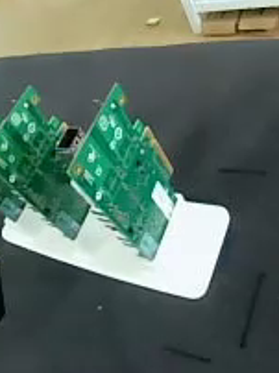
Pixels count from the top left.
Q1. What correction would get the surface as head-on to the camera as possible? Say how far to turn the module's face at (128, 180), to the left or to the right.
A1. Turn it left by 56°.

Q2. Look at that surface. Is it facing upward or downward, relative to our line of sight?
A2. Down.

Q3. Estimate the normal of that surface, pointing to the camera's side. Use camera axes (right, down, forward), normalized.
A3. x=0.84, y=0.13, z=-0.52

